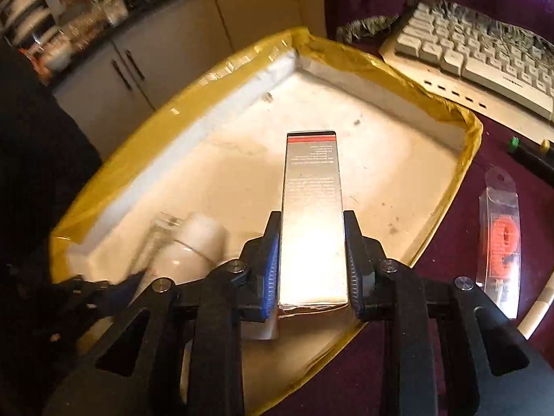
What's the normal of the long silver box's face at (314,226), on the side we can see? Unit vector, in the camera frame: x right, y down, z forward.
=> [-0.16, -0.46, -0.88]
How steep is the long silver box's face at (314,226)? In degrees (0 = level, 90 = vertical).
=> 5°
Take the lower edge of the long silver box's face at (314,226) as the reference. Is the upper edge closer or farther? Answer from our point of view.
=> farther
